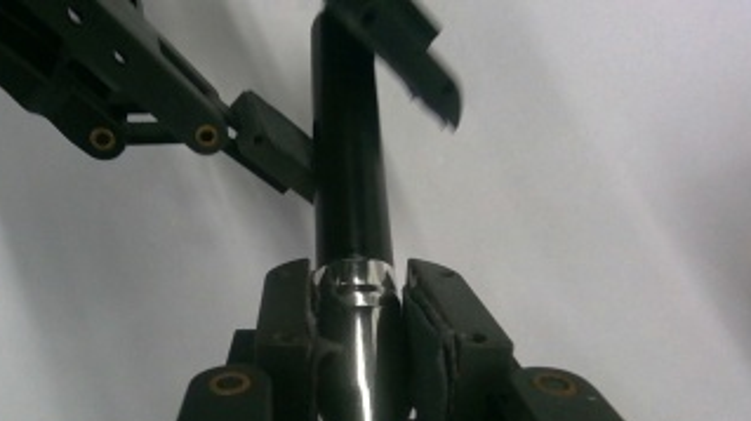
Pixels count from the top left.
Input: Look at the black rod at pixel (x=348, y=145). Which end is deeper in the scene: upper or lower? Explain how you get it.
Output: Ends: upper (x=339, y=11); lower (x=355, y=264)
Axis, lower to upper (right, down, forward): [-0.07, -0.91, 0.40]
Result: The upper end.
